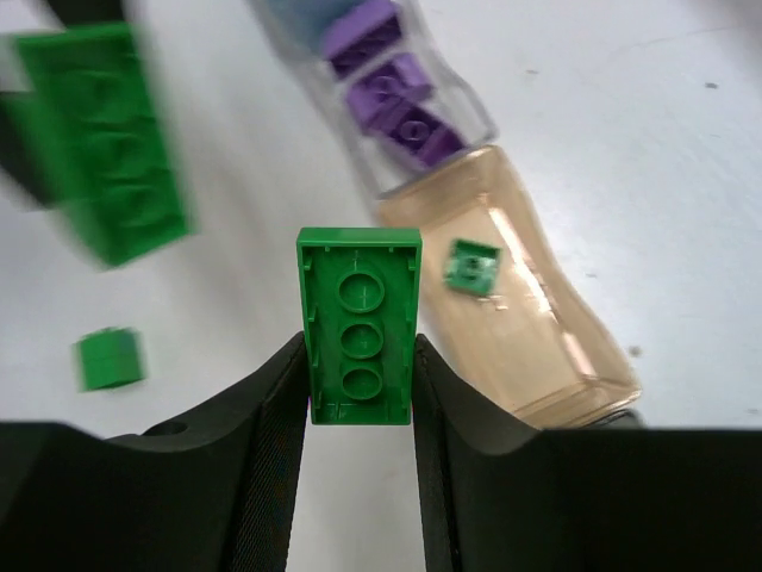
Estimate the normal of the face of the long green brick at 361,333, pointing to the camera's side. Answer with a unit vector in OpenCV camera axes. (-0.02, 0.47, -0.88)
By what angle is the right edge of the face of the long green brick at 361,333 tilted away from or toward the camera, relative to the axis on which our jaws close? toward by 1 degree
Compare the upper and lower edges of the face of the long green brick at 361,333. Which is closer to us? upper
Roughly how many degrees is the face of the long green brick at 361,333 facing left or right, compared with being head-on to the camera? left by 4 degrees
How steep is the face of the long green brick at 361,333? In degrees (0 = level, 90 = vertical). 37 degrees
